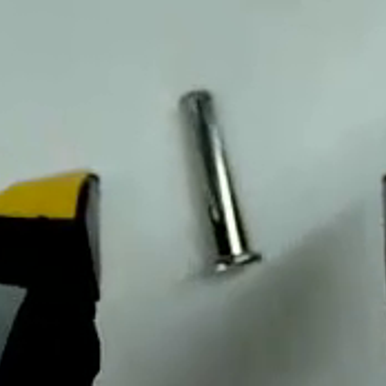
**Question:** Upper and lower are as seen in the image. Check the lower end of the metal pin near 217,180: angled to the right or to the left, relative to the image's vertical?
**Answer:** To the right

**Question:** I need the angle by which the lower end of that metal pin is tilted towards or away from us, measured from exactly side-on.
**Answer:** Towards us by 13°

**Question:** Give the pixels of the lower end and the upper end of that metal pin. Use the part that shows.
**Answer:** 238,268 and 197,90

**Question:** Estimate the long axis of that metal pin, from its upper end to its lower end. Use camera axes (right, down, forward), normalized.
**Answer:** (0.19, 0.96, -0.20)

